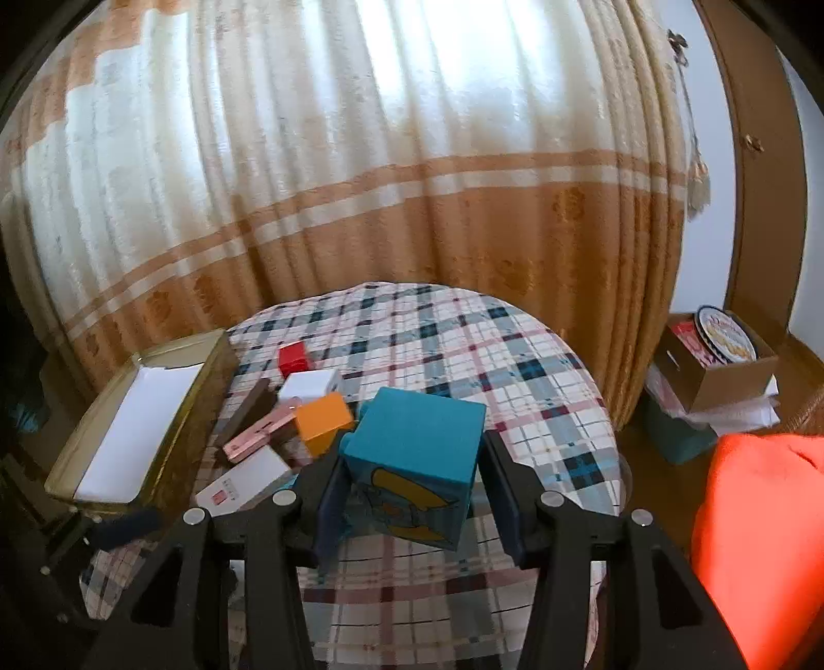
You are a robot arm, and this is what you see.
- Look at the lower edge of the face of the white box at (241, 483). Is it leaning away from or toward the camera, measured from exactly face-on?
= Toward
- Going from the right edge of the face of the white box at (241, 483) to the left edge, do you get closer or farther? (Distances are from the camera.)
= Farther
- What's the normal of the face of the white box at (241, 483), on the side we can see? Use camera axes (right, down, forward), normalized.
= (-0.19, -0.85, -0.50)
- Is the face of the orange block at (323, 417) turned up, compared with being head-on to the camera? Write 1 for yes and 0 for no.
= 1
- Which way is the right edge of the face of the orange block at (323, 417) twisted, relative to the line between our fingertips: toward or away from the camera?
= Toward
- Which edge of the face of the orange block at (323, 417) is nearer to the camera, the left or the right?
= Right
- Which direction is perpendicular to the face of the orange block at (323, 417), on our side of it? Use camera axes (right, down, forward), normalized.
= (-0.17, -0.84, -0.51)
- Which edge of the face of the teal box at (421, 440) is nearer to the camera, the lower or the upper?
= Lower
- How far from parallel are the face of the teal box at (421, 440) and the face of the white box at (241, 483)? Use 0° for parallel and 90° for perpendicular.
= 9 degrees
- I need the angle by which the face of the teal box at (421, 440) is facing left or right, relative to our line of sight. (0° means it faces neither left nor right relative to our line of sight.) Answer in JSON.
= {"direction": "left", "degrees": 2}
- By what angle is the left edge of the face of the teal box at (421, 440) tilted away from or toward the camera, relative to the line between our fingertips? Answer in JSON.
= {"direction": "away", "degrees": 2}
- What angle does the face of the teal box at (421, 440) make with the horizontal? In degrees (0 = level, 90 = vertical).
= 11 degrees
